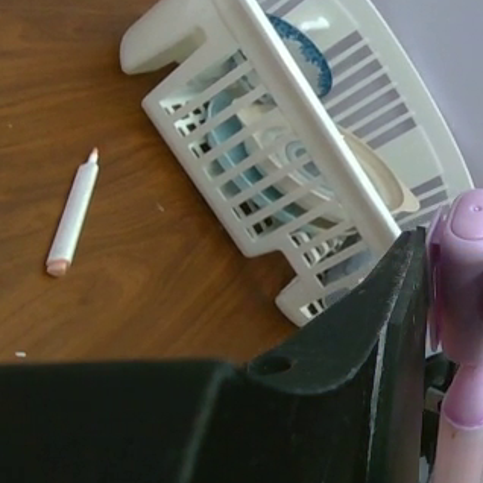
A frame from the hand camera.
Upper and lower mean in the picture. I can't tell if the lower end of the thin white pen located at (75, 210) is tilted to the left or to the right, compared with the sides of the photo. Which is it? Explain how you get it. Ends: lower (55, 276); upper (95, 147)
Result: To the left.
